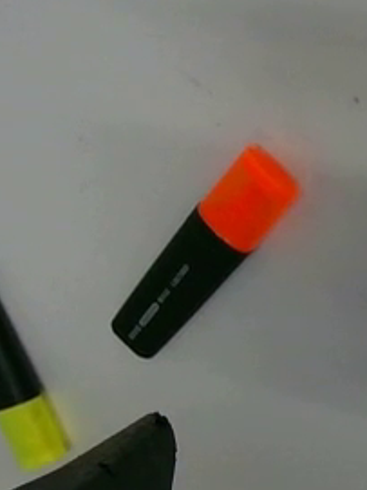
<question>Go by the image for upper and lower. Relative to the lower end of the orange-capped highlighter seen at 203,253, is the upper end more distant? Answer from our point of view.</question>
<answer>No</answer>
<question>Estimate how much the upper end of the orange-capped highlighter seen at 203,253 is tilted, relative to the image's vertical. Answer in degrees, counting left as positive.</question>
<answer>-39</answer>
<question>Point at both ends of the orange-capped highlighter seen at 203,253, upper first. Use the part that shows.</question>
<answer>277,161 and 128,347</answer>
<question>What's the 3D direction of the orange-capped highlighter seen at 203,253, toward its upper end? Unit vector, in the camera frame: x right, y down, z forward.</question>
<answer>x=0.52, y=-0.68, z=-0.53</answer>
